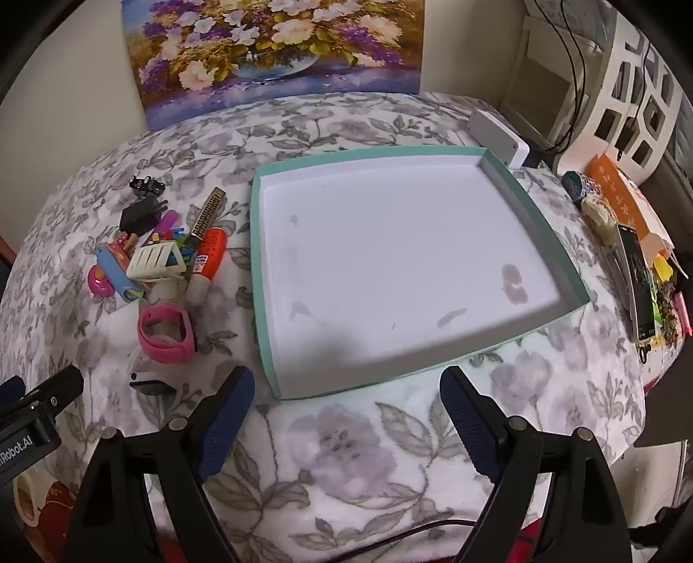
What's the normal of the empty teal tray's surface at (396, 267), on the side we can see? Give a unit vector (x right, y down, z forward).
(0.00, -0.48, -0.87)
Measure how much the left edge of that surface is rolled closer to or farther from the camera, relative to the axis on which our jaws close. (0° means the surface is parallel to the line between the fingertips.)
1 deg farther
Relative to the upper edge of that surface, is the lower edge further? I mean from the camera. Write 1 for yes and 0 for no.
0
